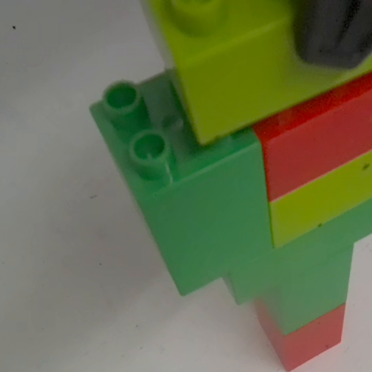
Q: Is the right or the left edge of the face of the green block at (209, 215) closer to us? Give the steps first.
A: Normal (right, down, forward): [0.36, 0.59, -0.72]
Result: the left edge
